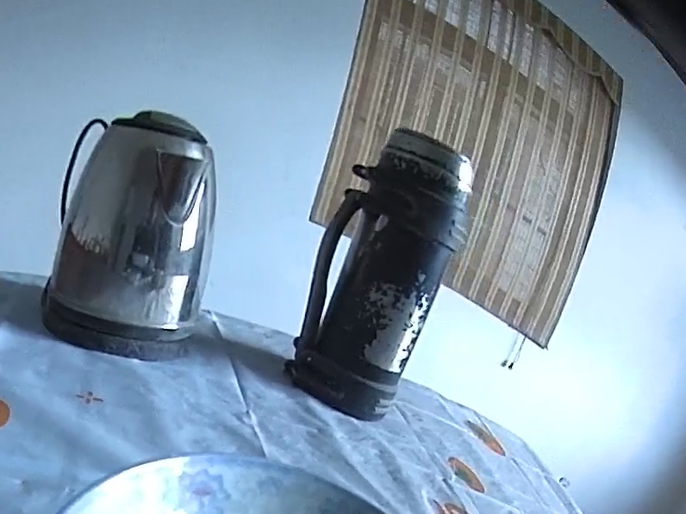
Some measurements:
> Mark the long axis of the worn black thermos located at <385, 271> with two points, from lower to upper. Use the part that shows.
<328, 406> and <429, 136>
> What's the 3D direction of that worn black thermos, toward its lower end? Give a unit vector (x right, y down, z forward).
x=-0.37, y=0.93, z=0.08
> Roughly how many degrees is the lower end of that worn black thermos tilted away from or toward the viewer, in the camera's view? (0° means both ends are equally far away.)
away from the viewer by 5 deg
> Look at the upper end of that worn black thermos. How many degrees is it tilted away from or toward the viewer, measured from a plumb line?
toward the viewer by 1 deg
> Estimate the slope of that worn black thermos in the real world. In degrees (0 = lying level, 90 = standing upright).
89 deg
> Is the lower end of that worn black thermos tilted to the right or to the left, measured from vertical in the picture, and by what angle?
to the left by 20 deg
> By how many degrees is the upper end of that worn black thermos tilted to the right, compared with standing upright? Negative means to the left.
0
